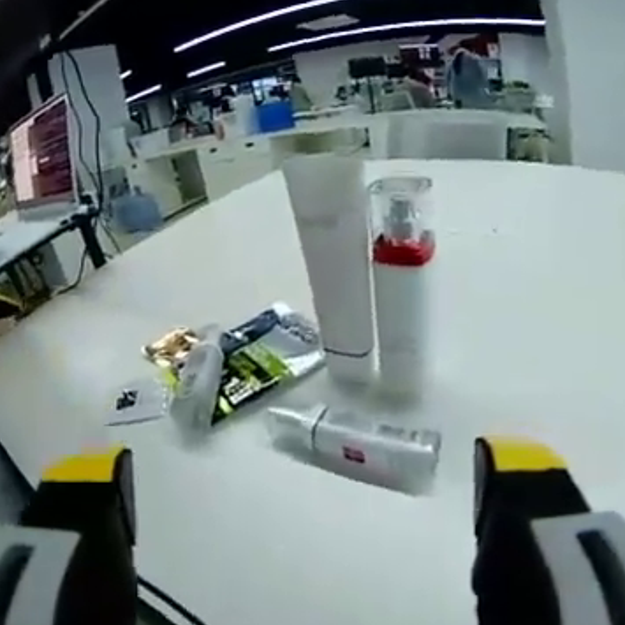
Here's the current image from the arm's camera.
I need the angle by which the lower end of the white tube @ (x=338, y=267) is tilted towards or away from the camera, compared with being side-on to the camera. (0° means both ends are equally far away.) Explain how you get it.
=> Ends: lower (x=354, y=383); upper (x=320, y=152)
Axis, upper to lower (right, down, forward): [0.16, 0.85, 0.49]
Result: 26 degrees away
